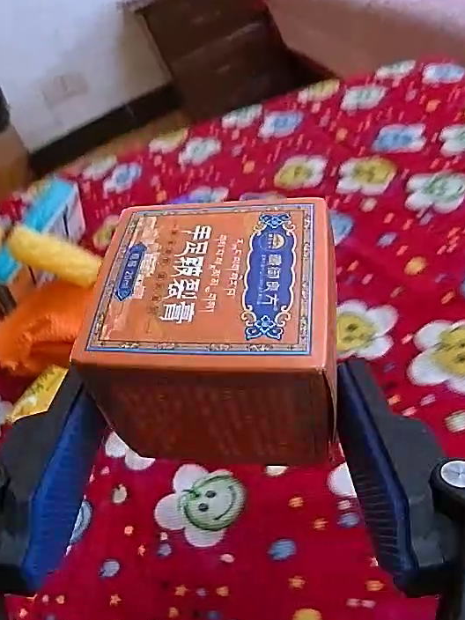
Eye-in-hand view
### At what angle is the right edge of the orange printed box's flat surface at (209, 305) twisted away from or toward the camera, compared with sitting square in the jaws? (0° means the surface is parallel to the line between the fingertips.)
10 deg toward the camera.

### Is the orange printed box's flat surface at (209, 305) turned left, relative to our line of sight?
Yes.

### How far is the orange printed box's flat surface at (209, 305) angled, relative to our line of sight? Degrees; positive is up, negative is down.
36

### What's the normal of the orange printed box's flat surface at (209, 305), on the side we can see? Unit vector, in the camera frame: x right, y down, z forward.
[-0.16, -0.57, -0.80]

